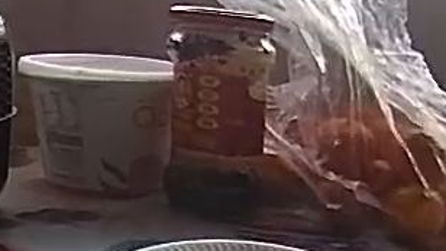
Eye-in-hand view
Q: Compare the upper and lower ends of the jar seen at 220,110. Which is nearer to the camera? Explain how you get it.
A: Ends: upper 224,9; lower 213,213
Axis, lower to upper (right, down, forward): x=0.09, y=-0.98, z=-0.16
Result: the upper end
